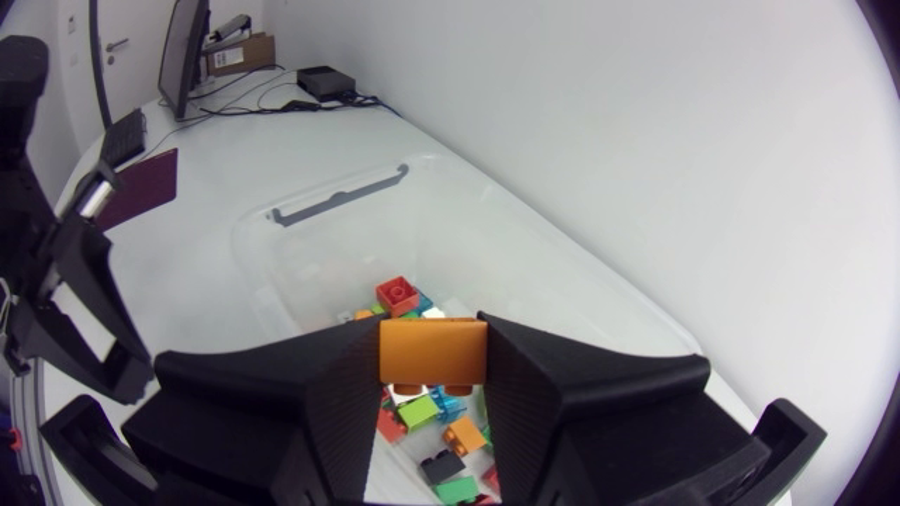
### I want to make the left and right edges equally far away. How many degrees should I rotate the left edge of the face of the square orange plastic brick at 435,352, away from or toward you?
Turn it toward me by 3°

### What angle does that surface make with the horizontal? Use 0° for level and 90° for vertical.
43°

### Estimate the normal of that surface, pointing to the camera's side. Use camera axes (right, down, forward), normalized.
[0.00, -0.07, -1.00]

